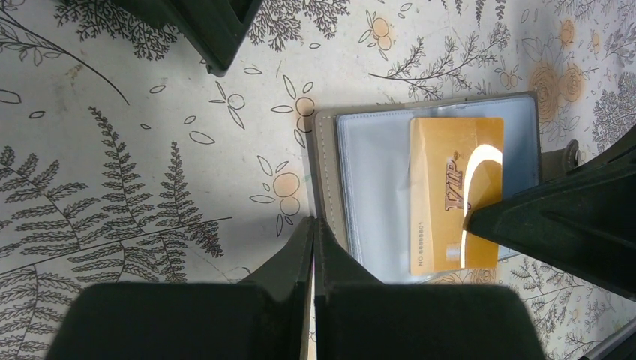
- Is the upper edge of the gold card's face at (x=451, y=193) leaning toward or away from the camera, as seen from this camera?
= toward the camera
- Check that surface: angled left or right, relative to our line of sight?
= right
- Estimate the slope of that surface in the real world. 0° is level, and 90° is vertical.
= 10°
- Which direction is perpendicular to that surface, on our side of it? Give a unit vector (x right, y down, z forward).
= x=0.30, y=0.09, z=-0.95
